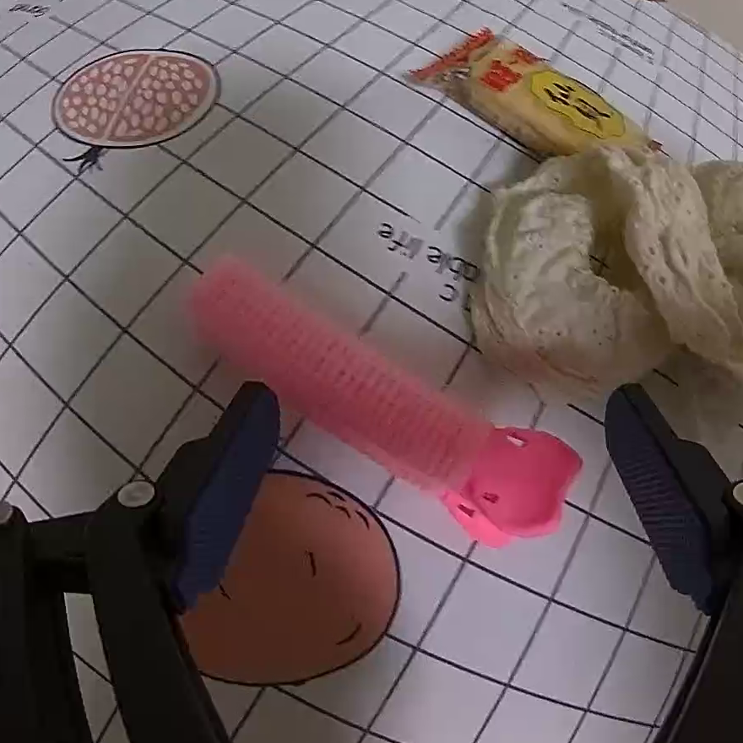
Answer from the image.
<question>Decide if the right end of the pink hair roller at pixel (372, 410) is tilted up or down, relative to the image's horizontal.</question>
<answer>Down</answer>
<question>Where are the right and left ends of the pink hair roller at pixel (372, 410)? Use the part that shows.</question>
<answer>(559, 524) and (197, 280)</answer>
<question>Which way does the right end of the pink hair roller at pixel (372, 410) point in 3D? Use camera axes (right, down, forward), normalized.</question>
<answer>x=0.82, y=0.57, z=-0.03</answer>
